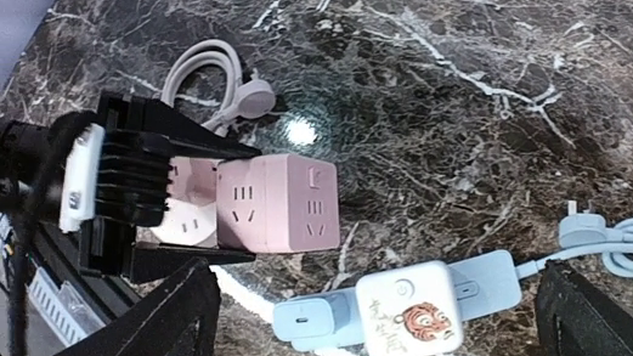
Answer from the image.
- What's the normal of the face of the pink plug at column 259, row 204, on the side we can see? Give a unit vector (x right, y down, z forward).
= x=-0.48, y=-0.07, z=-0.87
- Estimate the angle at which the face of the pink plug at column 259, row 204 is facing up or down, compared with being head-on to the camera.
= 2° up
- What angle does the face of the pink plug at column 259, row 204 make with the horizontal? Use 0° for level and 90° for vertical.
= 12°
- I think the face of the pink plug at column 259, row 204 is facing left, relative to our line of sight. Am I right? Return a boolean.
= True
